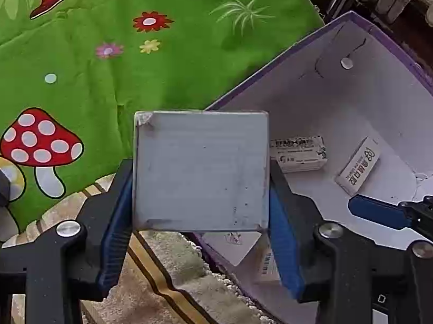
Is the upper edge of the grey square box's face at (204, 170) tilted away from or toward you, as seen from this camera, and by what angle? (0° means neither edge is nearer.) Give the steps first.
Normal (right, down, forward): [0.13, -0.09, -0.99]
Result: 4 degrees away.
